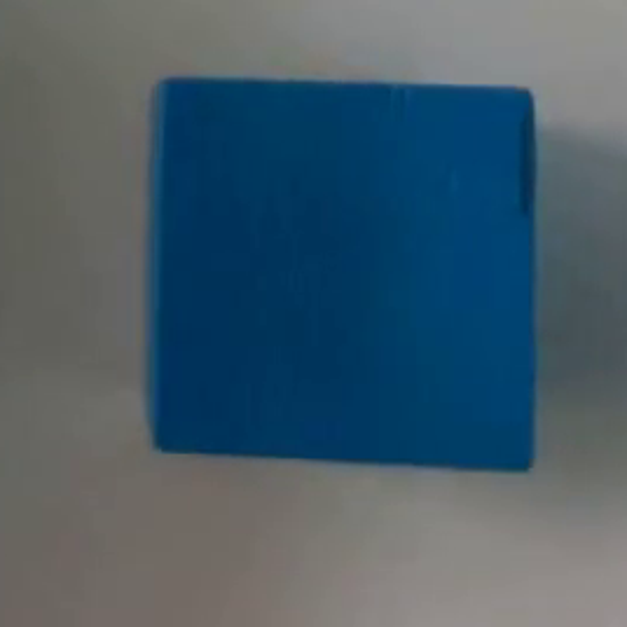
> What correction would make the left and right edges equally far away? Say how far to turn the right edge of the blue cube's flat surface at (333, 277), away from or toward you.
Turn it toward me by 7°
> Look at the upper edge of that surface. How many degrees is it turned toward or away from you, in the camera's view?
Toward me by 2°
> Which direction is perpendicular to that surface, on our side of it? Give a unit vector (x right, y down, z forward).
(0.11, 0.05, -0.99)
